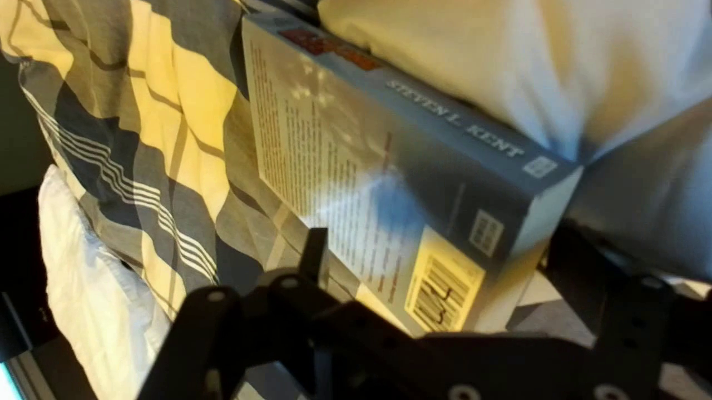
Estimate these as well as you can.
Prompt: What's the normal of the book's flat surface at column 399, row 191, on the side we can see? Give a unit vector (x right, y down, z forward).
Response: [-0.78, 0.32, -0.54]

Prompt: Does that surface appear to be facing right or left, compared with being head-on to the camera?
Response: Left.

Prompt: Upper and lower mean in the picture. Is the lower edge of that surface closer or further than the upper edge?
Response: Further.

